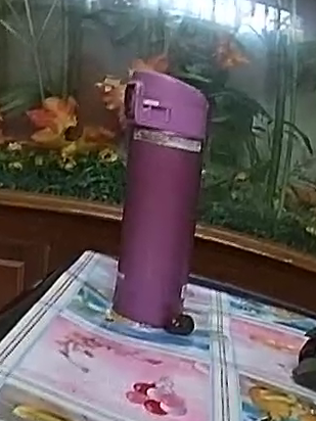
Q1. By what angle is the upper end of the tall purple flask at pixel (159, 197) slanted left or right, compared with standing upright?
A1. left by 5 degrees

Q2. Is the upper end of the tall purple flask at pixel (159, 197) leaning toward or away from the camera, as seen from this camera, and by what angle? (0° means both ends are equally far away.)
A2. toward by 6 degrees

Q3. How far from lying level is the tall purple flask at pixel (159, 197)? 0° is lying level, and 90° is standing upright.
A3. 85 degrees

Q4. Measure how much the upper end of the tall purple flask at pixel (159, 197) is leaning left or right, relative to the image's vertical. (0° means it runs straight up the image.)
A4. right by 5 degrees

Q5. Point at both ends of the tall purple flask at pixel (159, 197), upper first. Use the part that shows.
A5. (165, 73) and (145, 324)

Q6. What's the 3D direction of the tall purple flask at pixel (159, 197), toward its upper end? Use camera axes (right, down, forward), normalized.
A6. (0.14, -0.98, -0.13)

